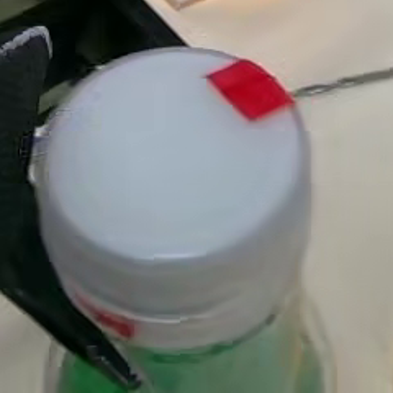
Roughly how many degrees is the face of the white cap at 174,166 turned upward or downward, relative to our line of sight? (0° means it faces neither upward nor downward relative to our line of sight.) upward by 34°
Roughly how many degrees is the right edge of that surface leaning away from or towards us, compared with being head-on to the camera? towards us by 5°
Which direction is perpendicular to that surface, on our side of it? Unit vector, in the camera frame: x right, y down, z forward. (-0.04, -0.52, -0.86)
